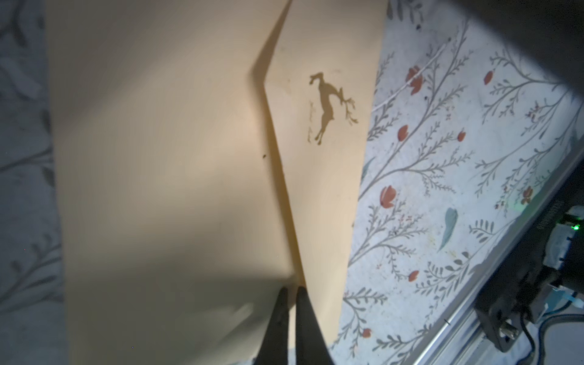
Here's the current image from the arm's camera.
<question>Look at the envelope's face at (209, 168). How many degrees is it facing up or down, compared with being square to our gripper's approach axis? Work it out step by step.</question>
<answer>Normal (right, down, forward): (0.37, 0.19, -0.91)
Fingers: (-0.01, -0.45, 0.89)
Result: 15 deg up</answer>
